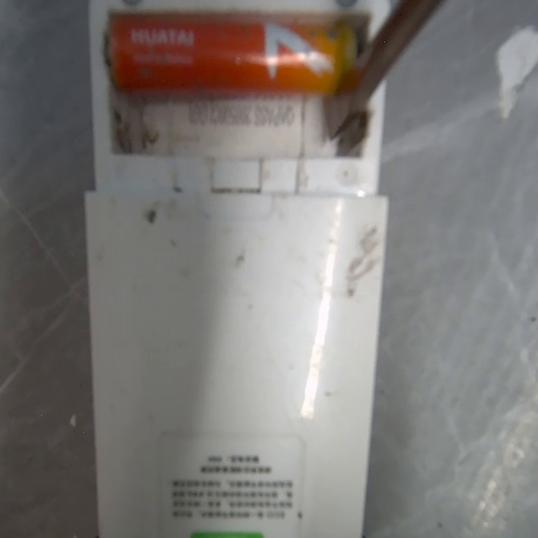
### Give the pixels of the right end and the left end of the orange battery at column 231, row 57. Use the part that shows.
column 355, row 61 and column 106, row 53

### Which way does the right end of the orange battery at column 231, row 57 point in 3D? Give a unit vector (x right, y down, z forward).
(0.99, 0.03, 0.10)

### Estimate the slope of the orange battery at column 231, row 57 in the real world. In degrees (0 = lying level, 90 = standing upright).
15 degrees

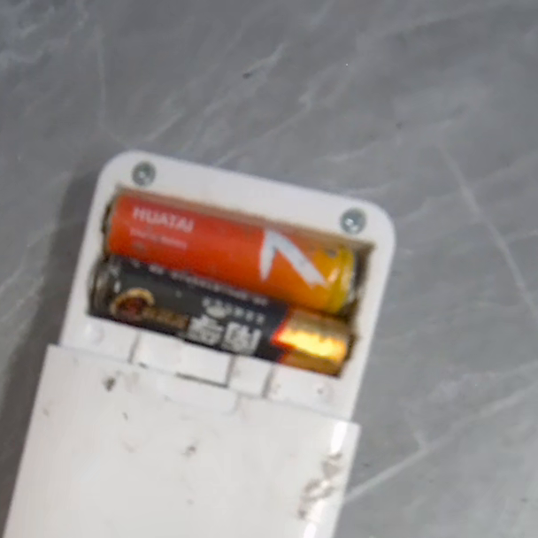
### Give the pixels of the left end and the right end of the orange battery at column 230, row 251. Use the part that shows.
column 107, row 216 and column 358, row 286

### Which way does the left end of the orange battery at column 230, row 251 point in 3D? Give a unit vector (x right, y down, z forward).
(-0.96, -0.28, -0.07)

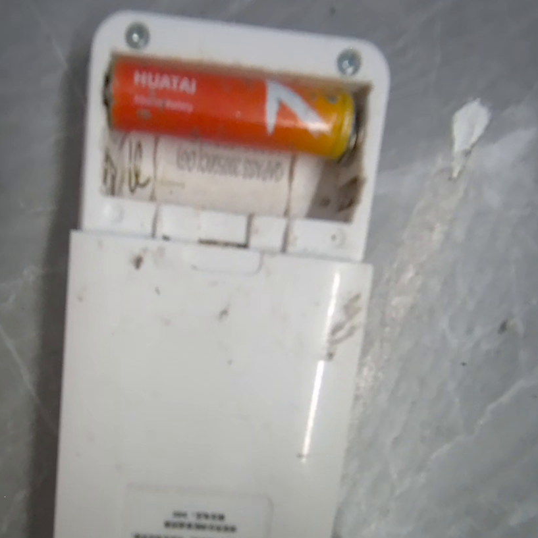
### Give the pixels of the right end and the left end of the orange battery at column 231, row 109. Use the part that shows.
column 358, row 129 and column 106, row 89

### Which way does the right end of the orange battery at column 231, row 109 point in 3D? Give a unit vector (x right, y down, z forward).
(0.95, 0.13, 0.27)

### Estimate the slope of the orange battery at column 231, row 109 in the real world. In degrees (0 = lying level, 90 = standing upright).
4 degrees

